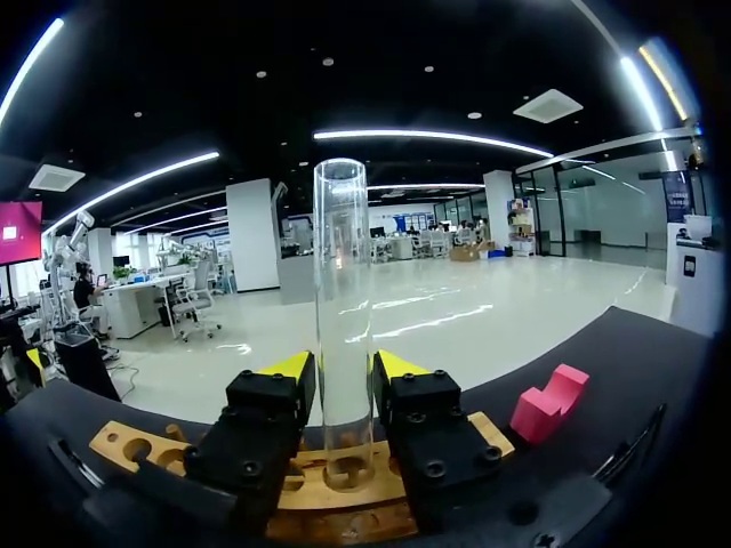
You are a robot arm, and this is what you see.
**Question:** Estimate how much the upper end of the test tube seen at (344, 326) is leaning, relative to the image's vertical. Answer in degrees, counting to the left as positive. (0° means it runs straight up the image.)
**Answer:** 0

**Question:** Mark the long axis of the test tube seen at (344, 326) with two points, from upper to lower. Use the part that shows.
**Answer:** (344, 159) and (346, 489)

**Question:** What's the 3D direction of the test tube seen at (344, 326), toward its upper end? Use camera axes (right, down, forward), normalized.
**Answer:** x=-0.01, y=-0.99, z=0.11

